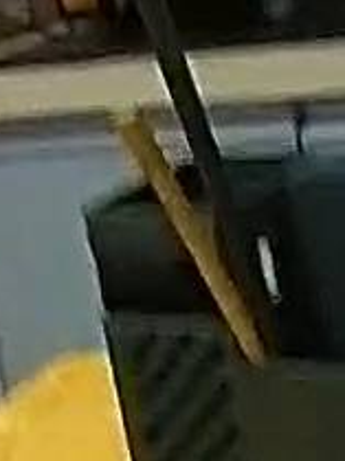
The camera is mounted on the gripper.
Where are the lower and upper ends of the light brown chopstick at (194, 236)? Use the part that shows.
(265, 361) and (125, 111)

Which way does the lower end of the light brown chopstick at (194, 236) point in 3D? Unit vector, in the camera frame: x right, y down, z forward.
x=0.44, y=0.77, z=0.46

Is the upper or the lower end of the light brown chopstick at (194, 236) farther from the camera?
lower

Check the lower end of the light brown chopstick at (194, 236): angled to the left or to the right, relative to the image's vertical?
right

